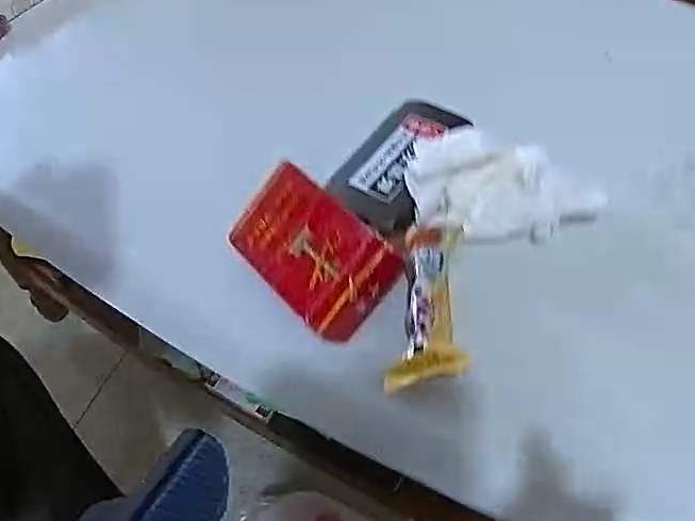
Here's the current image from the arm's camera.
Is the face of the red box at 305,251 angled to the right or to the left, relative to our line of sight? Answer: Left.
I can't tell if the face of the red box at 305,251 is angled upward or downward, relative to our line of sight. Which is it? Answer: Up.
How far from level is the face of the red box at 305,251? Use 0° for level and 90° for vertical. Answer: 30°.
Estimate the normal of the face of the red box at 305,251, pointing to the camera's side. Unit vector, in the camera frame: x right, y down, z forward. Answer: (-0.47, -0.24, -0.85)
